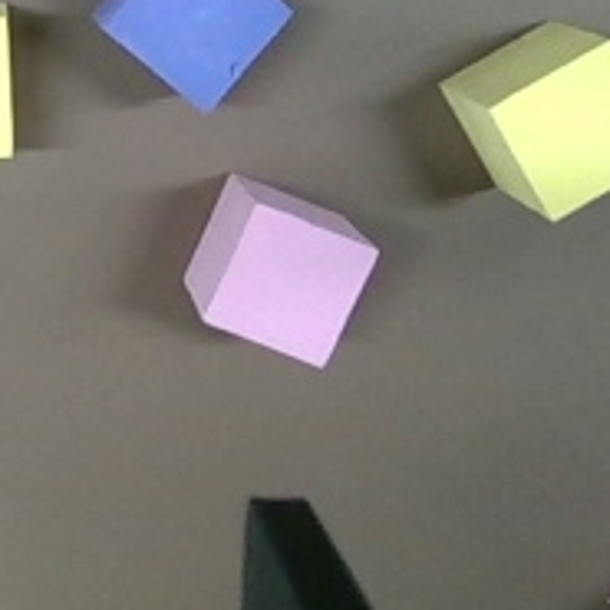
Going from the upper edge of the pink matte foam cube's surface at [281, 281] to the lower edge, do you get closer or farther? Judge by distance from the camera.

farther

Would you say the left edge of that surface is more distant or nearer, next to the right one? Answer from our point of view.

nearer

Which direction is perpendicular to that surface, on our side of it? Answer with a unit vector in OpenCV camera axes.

[0.22, 0.30, -0.93]

